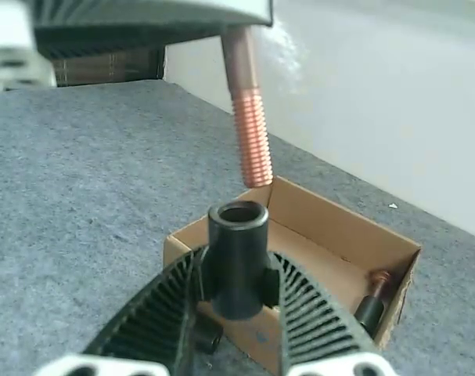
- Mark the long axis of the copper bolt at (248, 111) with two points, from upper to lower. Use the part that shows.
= (235, 27) and (259, 186)
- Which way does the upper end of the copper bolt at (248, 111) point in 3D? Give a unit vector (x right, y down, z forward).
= [-0.16, -0.98, -0.13]
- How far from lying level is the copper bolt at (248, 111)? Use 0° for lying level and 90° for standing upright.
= 61°.
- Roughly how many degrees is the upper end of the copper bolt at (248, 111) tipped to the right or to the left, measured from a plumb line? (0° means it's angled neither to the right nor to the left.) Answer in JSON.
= {"direction": "left", "degrees": 20}
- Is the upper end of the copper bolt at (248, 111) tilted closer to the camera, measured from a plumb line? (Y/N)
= N
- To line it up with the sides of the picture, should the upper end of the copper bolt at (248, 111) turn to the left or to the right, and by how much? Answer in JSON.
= {"turn": "right", "degrees": 9}
